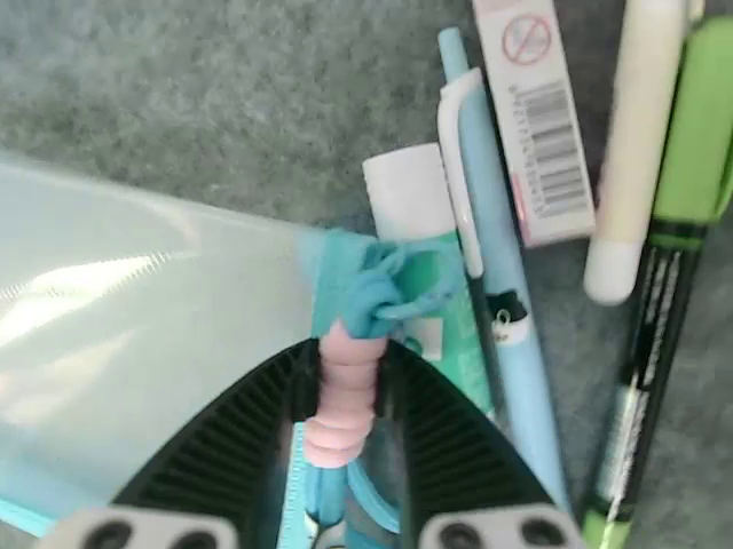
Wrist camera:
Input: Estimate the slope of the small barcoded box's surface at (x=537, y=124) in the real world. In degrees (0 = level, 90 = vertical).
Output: 7°.
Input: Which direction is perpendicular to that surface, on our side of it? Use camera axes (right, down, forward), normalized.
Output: (-0.21, 0.11, -0.97)
